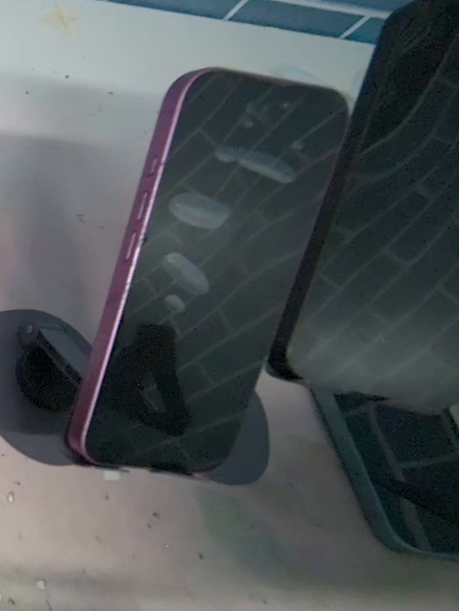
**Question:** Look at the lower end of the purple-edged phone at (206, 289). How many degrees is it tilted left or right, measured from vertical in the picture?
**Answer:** 18° left

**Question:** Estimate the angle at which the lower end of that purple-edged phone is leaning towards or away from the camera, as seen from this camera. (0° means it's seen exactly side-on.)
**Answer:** 0°

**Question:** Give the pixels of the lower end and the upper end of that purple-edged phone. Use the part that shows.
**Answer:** (145, 481) and (278, 66)

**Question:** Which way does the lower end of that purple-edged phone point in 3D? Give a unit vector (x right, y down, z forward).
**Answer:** [-0.22, 0.97, 0.02]

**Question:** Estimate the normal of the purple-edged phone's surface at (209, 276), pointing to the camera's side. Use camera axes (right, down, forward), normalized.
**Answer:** [0.74, 0.18, -0.65]

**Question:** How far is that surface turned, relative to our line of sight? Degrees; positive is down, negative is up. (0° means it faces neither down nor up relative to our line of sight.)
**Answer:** 12

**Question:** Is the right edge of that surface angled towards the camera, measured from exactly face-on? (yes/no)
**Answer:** No

